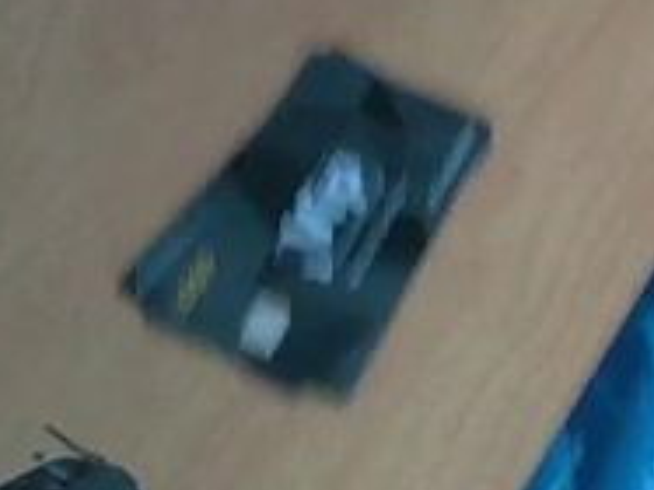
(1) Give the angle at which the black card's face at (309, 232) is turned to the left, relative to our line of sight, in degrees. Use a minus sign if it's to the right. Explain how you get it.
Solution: Normal (right, down, forward): (-0.06, -0.39, -0.92)
Result: 4
